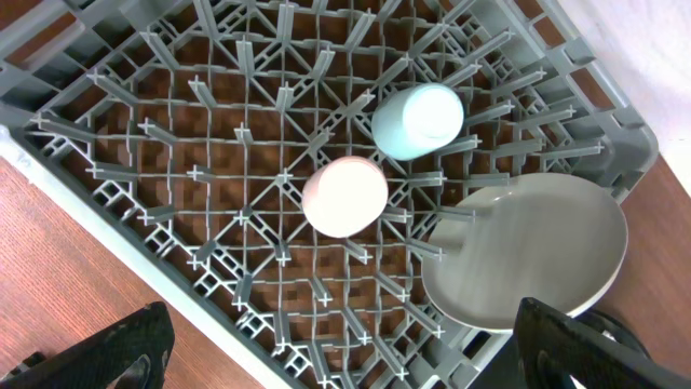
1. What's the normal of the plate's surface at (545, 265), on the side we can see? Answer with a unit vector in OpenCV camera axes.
(-0.72, -0.66, -0.22)
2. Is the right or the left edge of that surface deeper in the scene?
left
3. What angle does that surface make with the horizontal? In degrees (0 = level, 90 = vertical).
86°
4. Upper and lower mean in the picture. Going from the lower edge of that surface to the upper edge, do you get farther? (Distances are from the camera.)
yes
